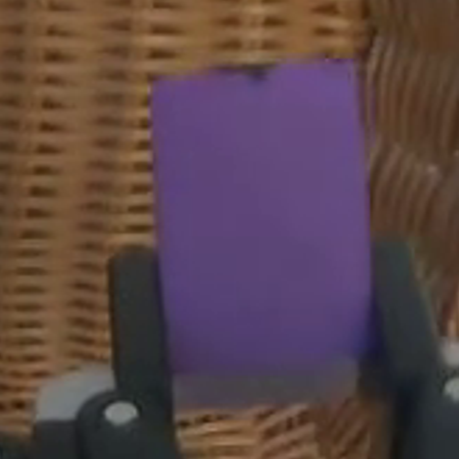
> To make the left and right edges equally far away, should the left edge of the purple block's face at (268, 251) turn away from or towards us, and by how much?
turn it 1 degree away from us
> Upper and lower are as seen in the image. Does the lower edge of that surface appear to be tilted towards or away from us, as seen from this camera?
towards us
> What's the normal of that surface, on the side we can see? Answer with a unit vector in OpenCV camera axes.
[-0.01, -0.26, -0.96]
